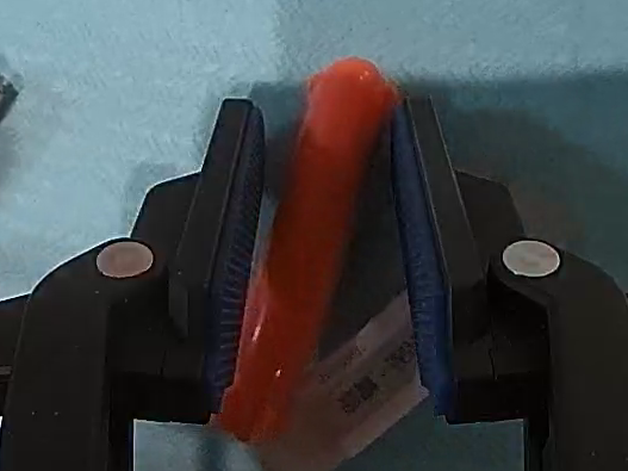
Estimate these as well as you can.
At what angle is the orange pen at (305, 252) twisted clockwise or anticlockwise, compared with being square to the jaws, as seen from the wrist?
Clockwise by 21 degrees

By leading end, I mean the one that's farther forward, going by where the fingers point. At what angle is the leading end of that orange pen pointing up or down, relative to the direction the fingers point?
Up by 51 degrees

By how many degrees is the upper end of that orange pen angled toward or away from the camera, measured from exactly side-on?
Toward by 1 degree

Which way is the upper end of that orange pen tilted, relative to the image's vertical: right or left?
Right

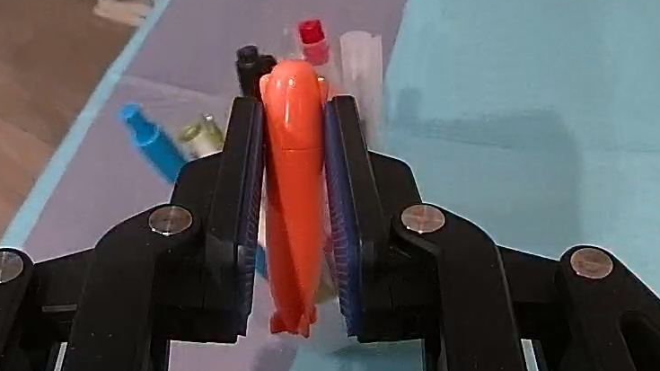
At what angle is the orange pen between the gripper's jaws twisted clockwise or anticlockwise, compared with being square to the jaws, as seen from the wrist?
Anticlockwise by 1 degree

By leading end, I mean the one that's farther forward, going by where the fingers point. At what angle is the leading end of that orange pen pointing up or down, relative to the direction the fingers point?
Up by 70 degrees

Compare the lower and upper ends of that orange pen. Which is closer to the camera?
Upper

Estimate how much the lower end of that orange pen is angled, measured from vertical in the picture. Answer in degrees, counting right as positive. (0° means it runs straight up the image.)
0

